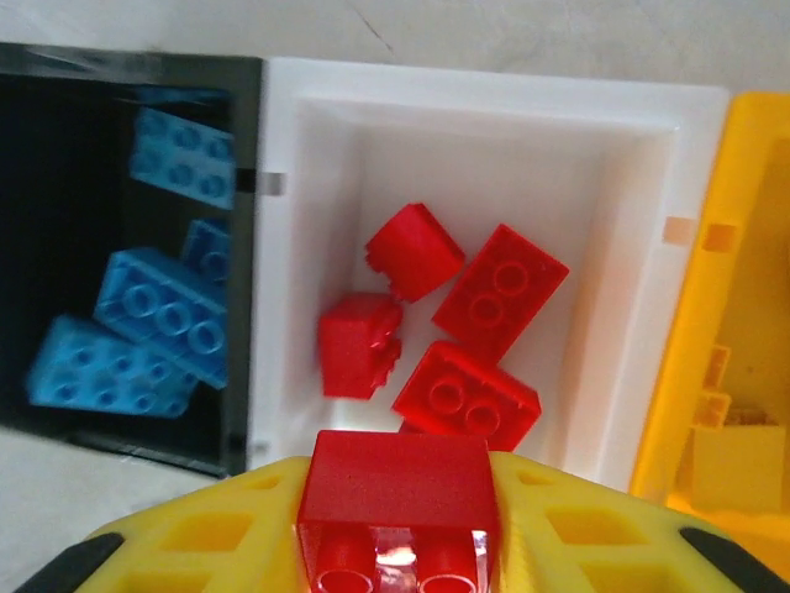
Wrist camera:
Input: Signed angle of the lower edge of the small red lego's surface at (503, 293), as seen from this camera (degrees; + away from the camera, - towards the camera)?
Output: 10
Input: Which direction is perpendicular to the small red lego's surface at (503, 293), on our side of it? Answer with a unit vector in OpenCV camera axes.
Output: [-0.17, 0.18, -0.97]
